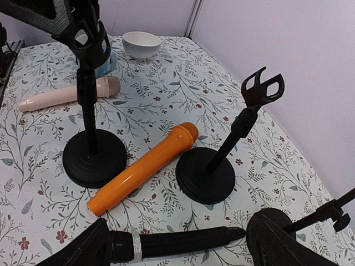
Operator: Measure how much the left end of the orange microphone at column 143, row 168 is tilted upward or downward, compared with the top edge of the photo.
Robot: 39 degrees down.
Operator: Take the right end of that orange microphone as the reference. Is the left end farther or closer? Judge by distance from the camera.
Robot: Closer.
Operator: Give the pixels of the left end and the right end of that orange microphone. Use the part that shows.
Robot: column 91, row 210 and column 195, row 126
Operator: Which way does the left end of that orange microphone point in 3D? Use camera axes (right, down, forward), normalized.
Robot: [-0.64, 0.50, -0.58]
